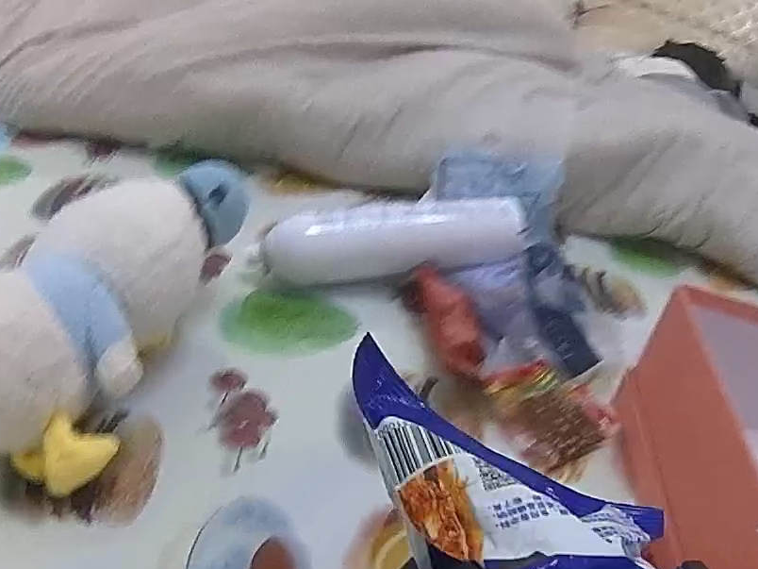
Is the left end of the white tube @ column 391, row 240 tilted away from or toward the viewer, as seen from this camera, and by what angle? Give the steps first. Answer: Ends: left column 259, row 259; right column 525, row 226
Axis, right to left (right, down, forward): [-0.97, 0.13, -0.21]
Result: Toward the viewer by 14 degrees.
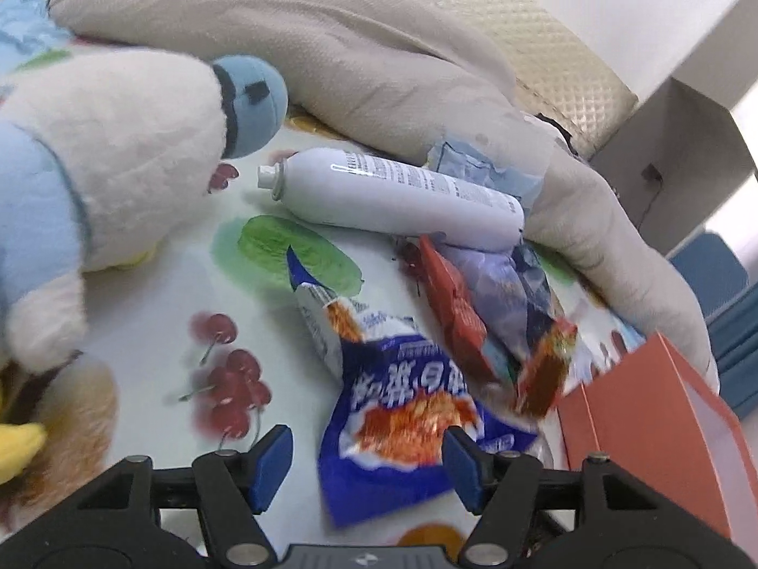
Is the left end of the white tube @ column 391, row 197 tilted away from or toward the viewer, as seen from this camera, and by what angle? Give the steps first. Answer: Ends: left column 257, row 175; right column 523, row 230
Axis, right to left (right, down, forward): [-0.91, -0.10, -0.41]
Result: Toward the viewer by 27 degrees.
